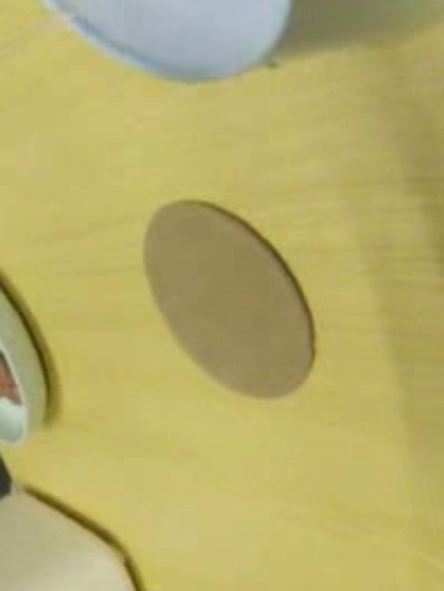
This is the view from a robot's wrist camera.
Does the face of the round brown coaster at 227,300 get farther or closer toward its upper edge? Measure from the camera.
Closer

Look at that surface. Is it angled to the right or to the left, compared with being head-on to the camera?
Left

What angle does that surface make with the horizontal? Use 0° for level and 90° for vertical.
1 degree

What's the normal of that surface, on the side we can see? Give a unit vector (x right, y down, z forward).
[-0.70, 0.36, -0.61]

